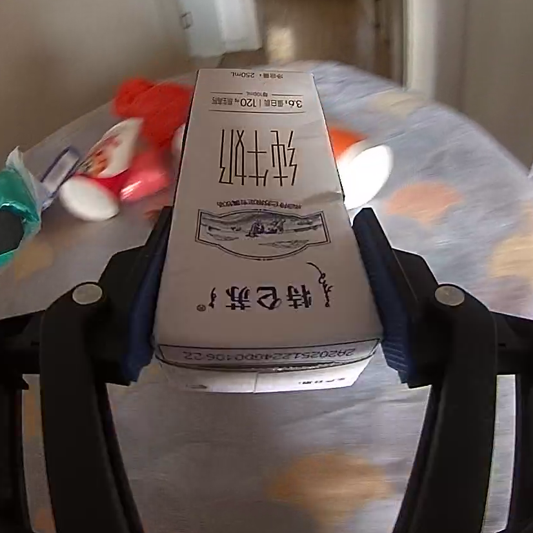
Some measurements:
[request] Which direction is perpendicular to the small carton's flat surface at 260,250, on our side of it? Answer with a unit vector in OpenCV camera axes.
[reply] x=0.07, y=-0.57, z=-0.82
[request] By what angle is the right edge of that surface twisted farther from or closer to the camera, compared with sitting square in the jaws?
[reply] 4 degrees farther from the camera
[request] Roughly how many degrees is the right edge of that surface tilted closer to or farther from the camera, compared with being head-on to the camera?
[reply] 4 degrees farther from the camera
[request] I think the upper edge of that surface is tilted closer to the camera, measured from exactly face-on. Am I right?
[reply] no
